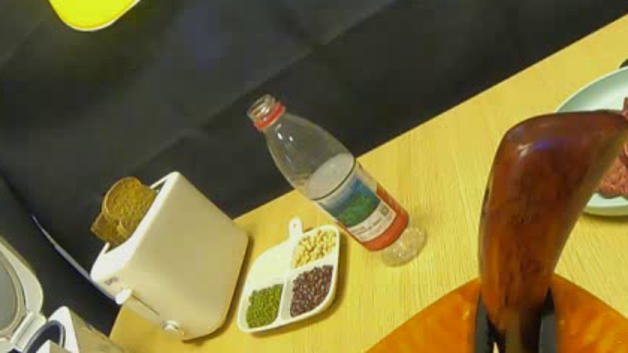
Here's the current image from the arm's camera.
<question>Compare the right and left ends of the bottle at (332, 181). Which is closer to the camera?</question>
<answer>Left.</answer>
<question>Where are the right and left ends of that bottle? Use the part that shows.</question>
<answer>(415, 256) and (255, 101)</answer>
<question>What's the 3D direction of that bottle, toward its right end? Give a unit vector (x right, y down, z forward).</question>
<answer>(0.65, 0.71, 0.25)</answer>
